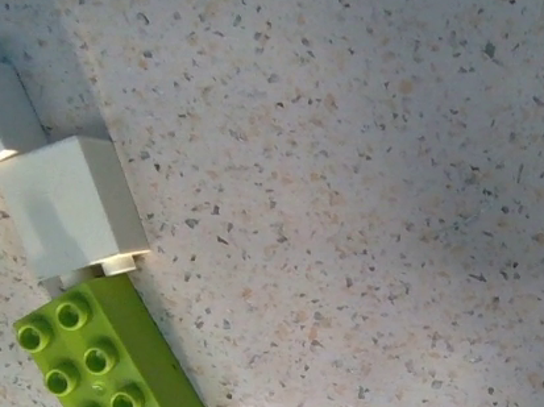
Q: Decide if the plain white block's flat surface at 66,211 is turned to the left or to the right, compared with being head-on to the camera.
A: to the left
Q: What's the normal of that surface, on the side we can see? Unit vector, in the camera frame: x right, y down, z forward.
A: (-0.38, 0.00, -0.93)
